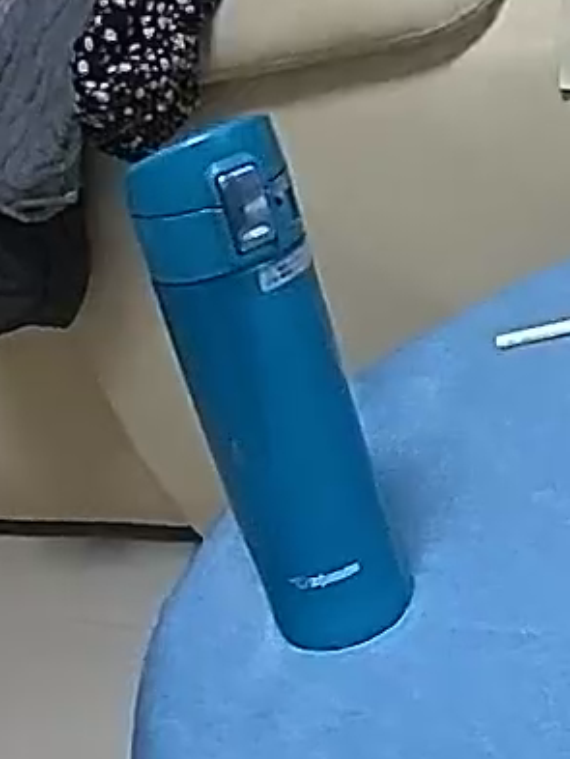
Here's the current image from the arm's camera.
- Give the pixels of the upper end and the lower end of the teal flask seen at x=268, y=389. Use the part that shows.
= x=190, y=132 and x=355, y=645
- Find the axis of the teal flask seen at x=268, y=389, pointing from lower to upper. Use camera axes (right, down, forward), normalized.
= x=-0.27, y=-0.86, z=-0.44
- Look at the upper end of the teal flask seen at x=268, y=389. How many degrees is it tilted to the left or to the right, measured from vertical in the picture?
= 18° to the left
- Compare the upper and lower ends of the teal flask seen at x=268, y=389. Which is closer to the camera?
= the upper end
